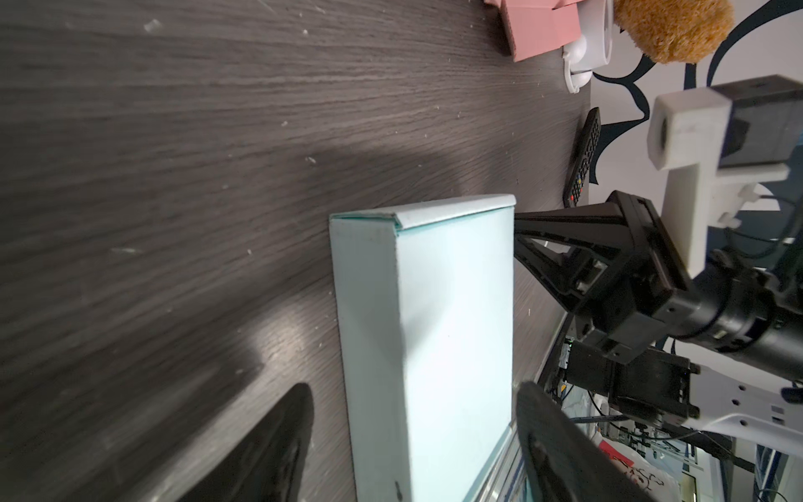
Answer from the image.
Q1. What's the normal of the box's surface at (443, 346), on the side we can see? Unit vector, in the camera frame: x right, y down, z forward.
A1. (0.72, 0.09, -0.69)

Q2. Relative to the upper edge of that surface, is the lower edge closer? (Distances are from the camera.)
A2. nope

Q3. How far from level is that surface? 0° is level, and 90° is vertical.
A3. 1°

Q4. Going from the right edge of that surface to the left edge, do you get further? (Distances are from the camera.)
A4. nope

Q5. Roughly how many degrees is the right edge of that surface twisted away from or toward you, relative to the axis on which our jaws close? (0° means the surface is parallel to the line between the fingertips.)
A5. away from me by 47°

